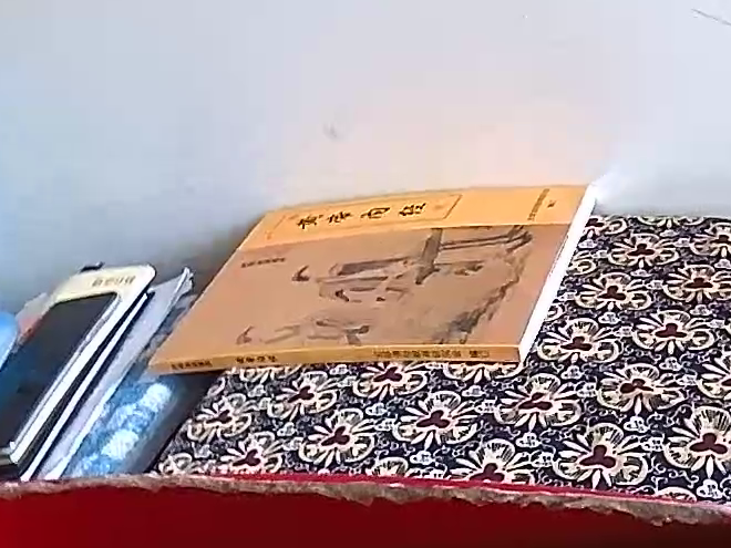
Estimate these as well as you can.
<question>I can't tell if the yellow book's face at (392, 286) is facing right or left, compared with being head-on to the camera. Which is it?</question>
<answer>left</answer>
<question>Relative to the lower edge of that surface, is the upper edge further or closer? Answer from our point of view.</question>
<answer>further</answer>
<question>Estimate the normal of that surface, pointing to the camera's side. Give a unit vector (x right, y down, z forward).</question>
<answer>(-0.34, -0.80, -0.49)</answer>
